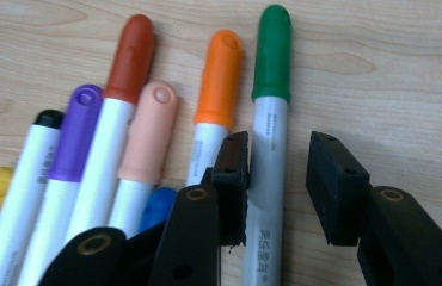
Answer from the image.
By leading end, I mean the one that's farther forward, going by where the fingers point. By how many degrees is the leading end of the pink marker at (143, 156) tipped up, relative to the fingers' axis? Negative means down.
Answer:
61
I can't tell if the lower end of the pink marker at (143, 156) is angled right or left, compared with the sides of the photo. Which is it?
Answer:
Left
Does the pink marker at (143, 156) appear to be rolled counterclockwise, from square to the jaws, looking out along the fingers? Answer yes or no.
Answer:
No
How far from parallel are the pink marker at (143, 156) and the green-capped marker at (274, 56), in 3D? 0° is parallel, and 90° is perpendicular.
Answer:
9°
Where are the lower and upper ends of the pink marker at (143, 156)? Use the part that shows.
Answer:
(120, 235) and (164, 83)
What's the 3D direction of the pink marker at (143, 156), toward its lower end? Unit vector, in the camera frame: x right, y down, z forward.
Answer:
[-0.23, 0.96, -0.16]
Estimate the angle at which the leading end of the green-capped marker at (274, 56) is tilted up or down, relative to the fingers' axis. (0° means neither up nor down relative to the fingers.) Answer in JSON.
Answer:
{"direction": "up", "degrees": 58}
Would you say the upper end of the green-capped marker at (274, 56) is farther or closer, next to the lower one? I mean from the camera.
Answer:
Farther
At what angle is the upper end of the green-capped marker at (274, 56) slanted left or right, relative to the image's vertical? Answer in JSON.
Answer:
{"direction": "right", "degrees": 3}
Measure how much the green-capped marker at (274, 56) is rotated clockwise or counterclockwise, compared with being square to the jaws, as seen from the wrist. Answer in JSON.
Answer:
{"direction": "clockwise", "degrees": 5}
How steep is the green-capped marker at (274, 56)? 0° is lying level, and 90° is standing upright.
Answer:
3°
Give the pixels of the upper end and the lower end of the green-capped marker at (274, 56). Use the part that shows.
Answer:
(277, 5) and (271, 101)
